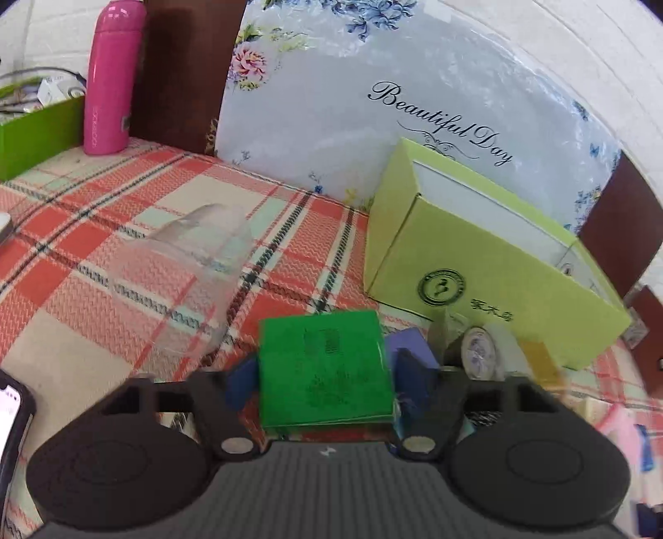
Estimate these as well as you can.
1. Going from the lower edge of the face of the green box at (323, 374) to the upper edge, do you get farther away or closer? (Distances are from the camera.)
farther away
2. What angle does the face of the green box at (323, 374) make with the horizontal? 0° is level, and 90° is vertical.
20°
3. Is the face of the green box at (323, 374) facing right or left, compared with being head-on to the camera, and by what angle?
1° left
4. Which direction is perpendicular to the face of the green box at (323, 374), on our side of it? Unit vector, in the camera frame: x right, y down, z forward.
x=0.00, y=-0.68, z=-0.73
